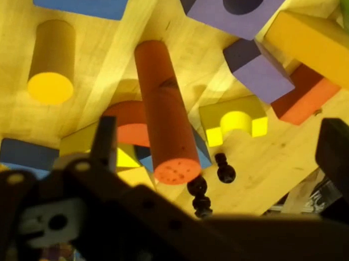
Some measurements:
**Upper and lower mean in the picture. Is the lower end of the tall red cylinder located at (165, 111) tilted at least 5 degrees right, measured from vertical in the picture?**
yep

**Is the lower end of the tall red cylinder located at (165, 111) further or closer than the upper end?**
closer

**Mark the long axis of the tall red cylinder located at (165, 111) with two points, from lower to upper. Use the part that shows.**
(182, 183) and (148, 40)

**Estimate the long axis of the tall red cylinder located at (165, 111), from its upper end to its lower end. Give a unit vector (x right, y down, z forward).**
x=0.19, y=0.76, z=-0.62

